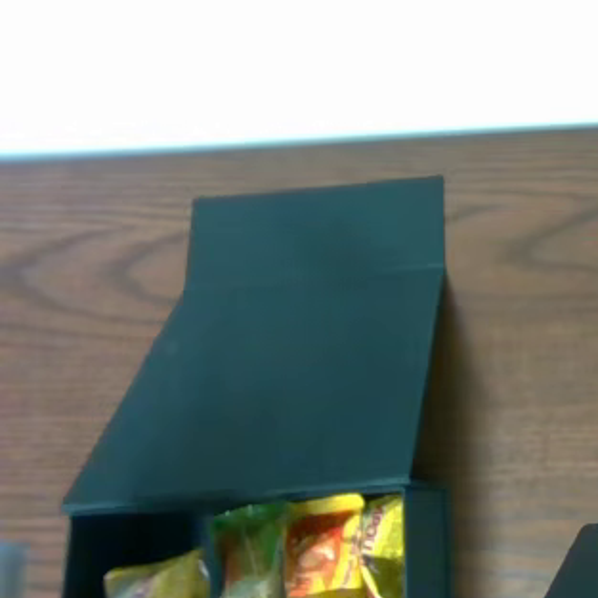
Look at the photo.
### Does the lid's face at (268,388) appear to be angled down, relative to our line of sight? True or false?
false

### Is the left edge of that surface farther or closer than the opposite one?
farther

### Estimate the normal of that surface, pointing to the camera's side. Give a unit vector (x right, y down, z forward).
[-0.38, -0.70, -0.60]

